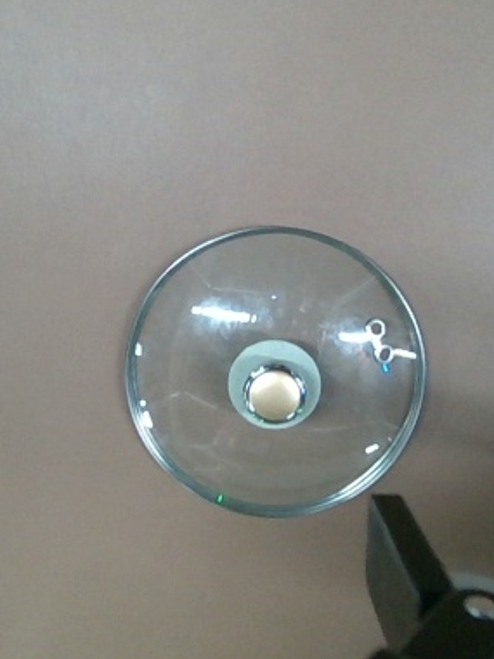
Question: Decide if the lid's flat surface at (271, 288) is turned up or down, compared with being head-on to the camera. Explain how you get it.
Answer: Normal (right, down, forward): x=-0.03, y=0.21, z=-0.98
Result: down

